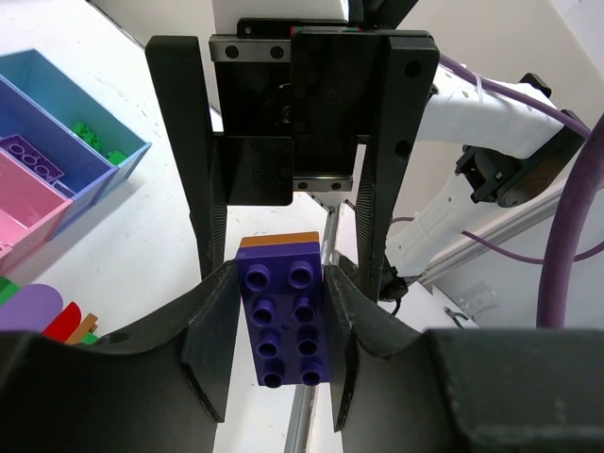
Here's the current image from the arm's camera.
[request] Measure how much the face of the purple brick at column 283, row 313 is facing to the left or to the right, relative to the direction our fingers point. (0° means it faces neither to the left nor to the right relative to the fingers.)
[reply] 1 degree to the right
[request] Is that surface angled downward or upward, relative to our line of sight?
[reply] downward
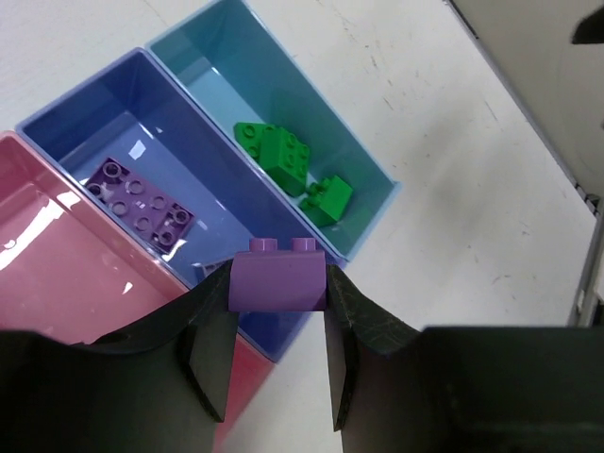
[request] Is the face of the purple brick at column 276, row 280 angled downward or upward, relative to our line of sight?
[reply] upward
